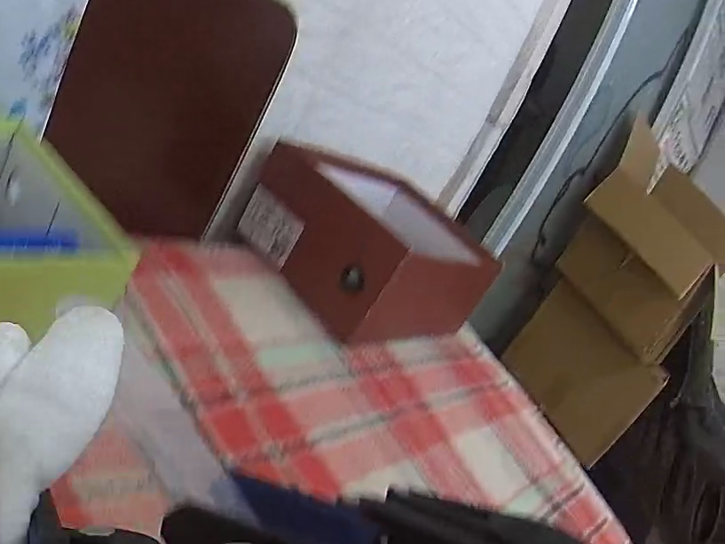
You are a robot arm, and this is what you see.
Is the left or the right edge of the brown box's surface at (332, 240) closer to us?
the right edge
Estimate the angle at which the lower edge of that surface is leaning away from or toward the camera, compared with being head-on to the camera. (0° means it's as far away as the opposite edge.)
toward the camera by 3°
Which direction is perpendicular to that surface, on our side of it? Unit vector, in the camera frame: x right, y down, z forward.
[-0.50, -0.02, -0.87]
